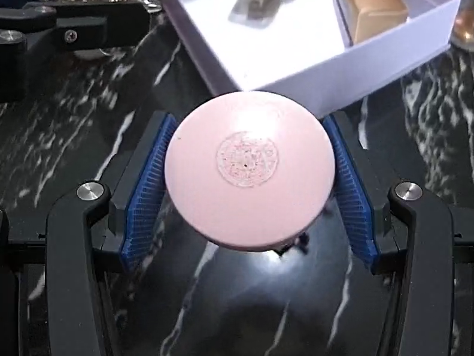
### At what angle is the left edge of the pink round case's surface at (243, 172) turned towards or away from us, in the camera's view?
5° away from us.

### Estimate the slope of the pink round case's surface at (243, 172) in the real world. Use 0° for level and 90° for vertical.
13°.

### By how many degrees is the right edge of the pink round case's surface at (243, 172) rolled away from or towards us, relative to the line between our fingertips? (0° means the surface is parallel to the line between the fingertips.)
4° towards us.

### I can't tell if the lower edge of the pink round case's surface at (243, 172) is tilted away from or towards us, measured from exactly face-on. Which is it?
Towards us.

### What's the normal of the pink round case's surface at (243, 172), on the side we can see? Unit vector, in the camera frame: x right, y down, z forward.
x=-0.10, y=-0.28, z=-0.96

